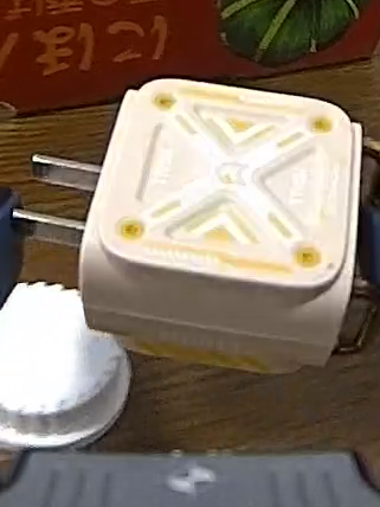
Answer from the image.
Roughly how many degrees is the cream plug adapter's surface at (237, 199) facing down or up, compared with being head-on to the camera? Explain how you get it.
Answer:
Normal (right, down, forward): (0.03, -0.59, -0.81)
Result: 40 deg up
